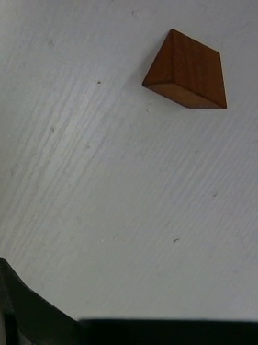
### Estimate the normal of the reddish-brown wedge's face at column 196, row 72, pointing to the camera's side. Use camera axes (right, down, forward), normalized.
[0.53, -0.39, -0.75]

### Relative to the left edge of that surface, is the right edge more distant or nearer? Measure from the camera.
More distant

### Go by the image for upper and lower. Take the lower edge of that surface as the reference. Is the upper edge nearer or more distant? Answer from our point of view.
More distant

